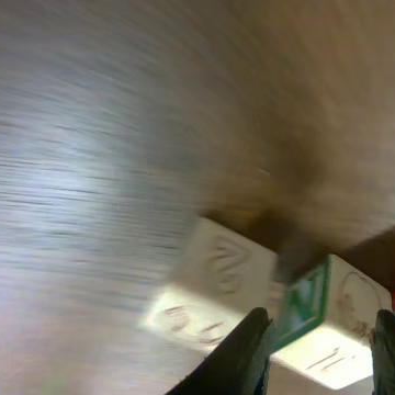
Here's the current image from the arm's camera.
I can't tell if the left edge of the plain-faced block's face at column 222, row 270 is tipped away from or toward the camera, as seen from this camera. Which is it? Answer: Toward.
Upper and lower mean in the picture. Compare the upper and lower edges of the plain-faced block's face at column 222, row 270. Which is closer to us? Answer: Lower.
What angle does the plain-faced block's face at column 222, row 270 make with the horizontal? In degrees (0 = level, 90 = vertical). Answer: 86°.
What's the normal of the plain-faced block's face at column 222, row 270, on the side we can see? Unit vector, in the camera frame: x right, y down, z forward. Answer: (0.26, -0.63, -0.73)
